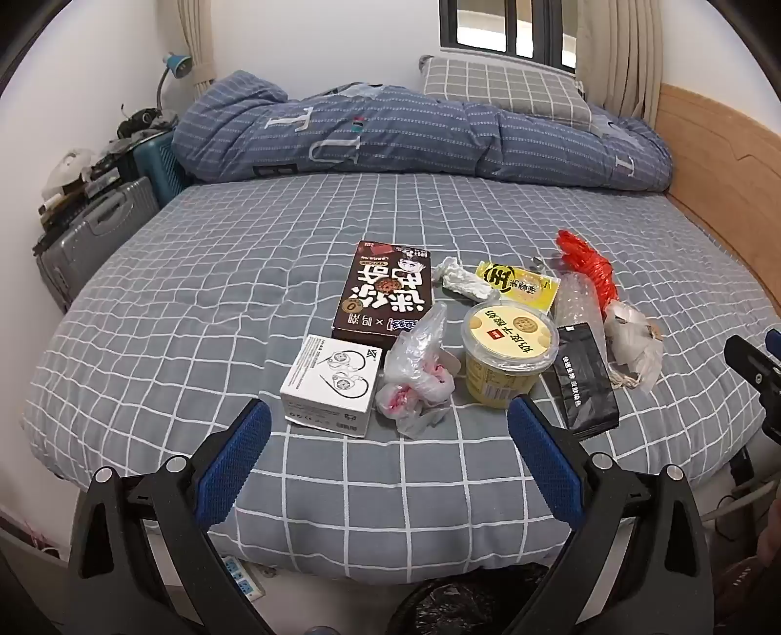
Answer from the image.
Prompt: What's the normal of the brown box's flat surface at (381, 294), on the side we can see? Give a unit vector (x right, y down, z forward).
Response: x=0.11, y=-0.69, z=-0.72

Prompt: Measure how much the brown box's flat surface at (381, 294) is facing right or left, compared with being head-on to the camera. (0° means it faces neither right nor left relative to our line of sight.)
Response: right by 8°

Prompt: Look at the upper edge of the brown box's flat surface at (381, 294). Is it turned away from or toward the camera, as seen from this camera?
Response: away from the camera

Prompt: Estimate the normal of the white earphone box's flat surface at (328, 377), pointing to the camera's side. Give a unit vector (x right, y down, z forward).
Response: x=0.11, y=-0.78, z=-0.61

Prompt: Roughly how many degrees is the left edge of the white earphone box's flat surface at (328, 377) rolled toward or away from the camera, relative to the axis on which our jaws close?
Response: toward the camera by 5°

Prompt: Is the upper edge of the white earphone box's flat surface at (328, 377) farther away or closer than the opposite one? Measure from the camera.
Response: farther away

